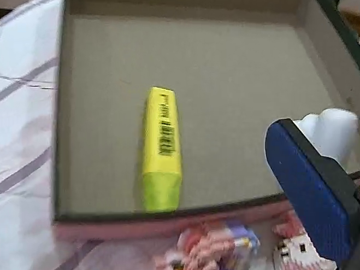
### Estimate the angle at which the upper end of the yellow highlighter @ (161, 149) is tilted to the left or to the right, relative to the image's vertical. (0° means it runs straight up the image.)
0 degrees

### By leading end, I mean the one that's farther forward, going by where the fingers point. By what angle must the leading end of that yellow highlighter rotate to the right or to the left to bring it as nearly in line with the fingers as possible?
turn it left by 4 degrees

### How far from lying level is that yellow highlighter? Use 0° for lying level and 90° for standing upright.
1 degree

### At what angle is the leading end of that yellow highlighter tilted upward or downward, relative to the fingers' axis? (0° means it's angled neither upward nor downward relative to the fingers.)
up by 27 degrees

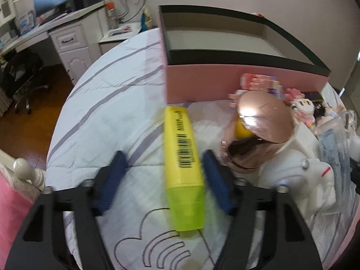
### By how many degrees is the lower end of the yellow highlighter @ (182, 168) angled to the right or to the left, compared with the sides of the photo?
right by 8 degrees

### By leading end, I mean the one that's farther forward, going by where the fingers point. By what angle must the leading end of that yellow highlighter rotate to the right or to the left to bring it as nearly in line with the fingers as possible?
turn it right by 4 degrees

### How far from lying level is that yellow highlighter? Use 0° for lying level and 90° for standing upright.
1 degree

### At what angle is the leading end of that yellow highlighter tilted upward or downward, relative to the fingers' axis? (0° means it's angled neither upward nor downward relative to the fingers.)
up by 34 degrees

